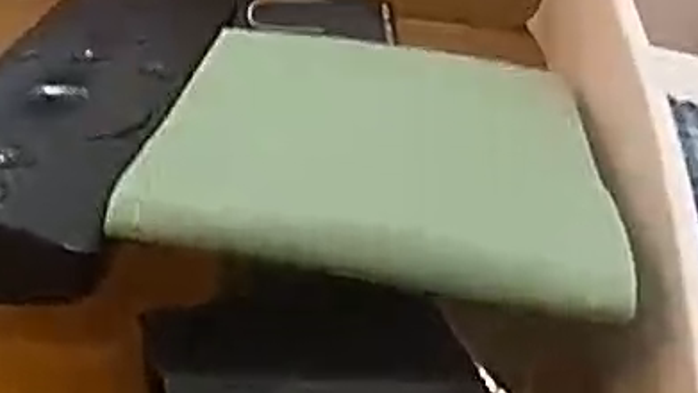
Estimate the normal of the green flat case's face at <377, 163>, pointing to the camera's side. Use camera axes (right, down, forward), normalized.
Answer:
x=0.09, y=-0.90, z=-0.42
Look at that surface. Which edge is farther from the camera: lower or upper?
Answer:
upper
